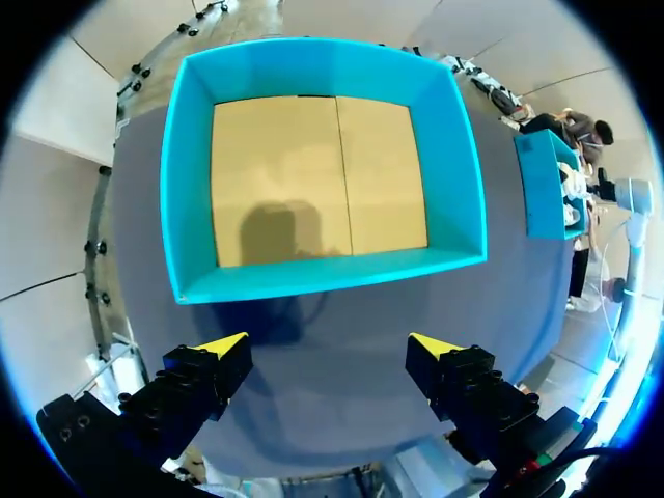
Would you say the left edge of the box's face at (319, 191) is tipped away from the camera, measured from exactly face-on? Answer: Nope.
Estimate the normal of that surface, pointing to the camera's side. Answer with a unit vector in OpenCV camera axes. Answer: (0.20, 0.09, -0.98)
